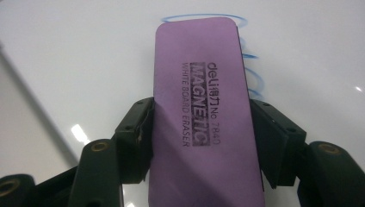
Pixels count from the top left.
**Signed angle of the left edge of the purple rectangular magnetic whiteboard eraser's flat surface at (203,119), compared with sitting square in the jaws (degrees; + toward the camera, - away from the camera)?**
-6

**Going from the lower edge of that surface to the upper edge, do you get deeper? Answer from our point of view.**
yes

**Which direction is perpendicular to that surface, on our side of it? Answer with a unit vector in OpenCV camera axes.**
(-0.10, -0.34, -0.93)

